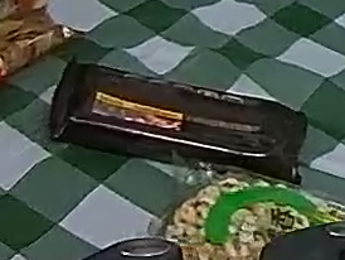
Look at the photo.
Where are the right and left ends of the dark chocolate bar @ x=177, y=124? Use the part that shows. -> x=304, y=146 and x=52, y=98
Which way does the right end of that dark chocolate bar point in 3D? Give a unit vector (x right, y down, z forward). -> x=0.99, y=0.17, z=0.00
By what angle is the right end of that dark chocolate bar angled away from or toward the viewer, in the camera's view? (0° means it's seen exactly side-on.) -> 0 degrees
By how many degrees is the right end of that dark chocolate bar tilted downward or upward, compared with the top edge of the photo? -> Down by 11 degrees
